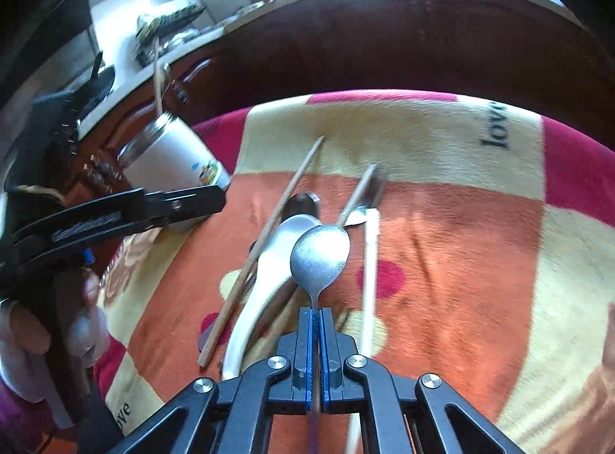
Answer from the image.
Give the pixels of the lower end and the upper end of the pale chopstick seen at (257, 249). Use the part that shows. (201, 366) and (322, 136)
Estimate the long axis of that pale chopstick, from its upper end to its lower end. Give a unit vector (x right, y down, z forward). (-0.41, 0.83, -0.38)
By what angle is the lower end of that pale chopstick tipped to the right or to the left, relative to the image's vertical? 28° left.
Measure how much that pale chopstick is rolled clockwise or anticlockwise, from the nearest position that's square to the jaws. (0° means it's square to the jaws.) 27° clockwise.
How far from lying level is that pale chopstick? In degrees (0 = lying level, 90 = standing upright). 4°.
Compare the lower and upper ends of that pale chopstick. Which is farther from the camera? Upper.
